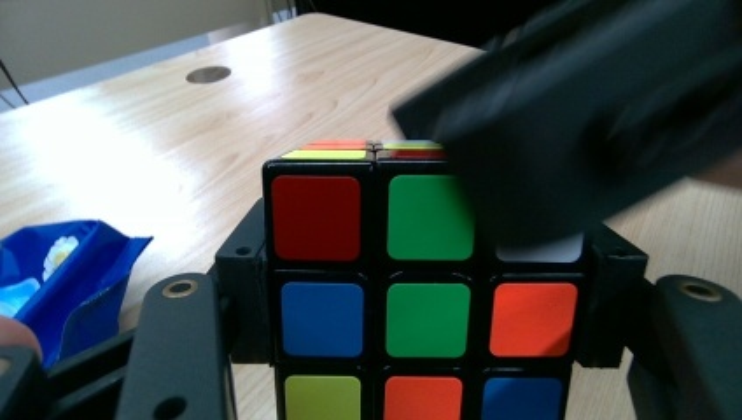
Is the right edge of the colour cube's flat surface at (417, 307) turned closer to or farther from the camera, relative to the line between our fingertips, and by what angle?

Closer to the camera by 2 deg.

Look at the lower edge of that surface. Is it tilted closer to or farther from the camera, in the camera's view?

Farther from the camera.

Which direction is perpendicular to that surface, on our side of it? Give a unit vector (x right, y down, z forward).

x=-0.04, y=0.22, z=-0.98

